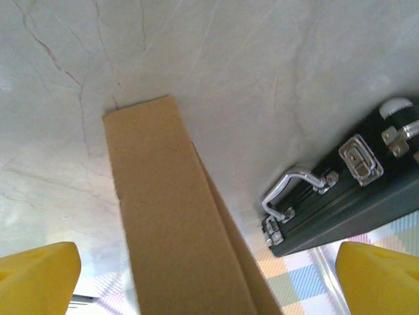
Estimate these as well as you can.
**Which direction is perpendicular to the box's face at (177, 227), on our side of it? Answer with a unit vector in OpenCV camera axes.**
x=-0.07, y=-0.52, z=-0.85

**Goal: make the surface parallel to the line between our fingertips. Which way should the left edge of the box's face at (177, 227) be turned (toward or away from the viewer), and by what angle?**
turn it toward the viewer by 5 degrees

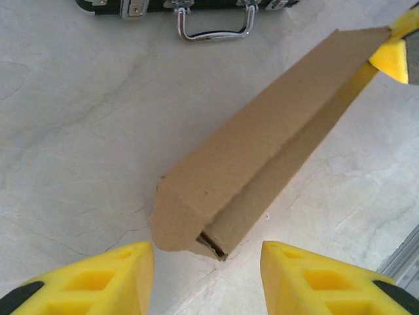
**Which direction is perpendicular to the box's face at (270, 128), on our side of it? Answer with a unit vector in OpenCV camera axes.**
x=-0.18, y=-0.70, z=-0.69

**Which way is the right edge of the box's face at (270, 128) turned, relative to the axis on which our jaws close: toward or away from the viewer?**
toward the viewer

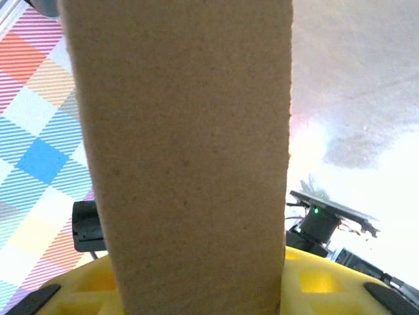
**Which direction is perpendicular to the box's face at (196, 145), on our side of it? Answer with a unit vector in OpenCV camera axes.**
x=0.21, y=0.24, z=-0.95

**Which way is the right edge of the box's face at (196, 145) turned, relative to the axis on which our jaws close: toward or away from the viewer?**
away from the viewer

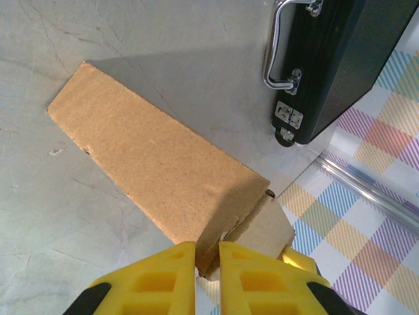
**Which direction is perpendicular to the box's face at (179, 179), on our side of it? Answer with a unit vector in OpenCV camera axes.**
x=-0.23, y=-0.38, z=-0.90

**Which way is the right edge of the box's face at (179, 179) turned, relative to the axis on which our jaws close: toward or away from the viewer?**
toward the viewer

